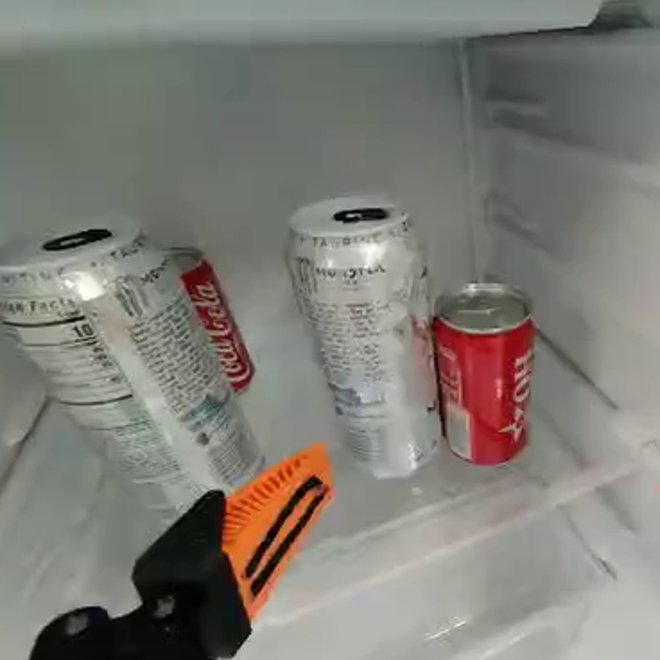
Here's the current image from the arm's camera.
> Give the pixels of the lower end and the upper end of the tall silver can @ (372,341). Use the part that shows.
(405,475) and (337,198)
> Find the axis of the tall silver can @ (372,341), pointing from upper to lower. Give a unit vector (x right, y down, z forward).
(0.24, 0.87, 0.43)
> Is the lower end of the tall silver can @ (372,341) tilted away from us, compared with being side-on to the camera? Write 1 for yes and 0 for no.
1
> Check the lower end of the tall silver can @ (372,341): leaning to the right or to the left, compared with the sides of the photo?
right
